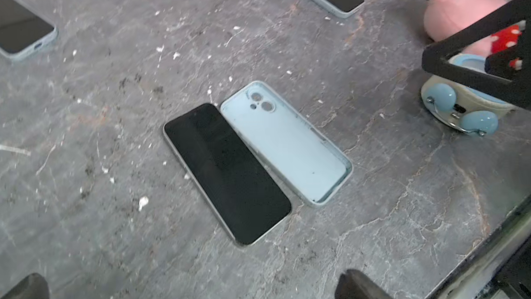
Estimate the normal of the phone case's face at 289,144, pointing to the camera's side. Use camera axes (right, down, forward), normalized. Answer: [0.29, -0.52, -0.80]
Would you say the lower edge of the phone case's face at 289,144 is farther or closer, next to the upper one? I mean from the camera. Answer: Closer.
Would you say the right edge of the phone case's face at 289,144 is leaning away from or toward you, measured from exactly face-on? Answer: Away from me.
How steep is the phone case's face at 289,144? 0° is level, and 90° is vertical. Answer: 1°.
